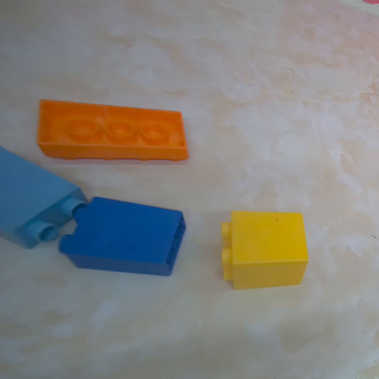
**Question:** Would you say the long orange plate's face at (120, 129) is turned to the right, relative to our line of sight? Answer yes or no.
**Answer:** No

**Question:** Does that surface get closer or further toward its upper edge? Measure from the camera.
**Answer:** Further

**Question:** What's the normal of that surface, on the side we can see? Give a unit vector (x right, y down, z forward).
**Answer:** (-0.09, -0.56, -0.82)

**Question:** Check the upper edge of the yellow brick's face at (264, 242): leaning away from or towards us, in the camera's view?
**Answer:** Away

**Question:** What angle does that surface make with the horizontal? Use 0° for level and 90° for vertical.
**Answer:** 1 degree

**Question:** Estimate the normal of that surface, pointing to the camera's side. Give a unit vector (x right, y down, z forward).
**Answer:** (-0.09, -0.62, -0.78)

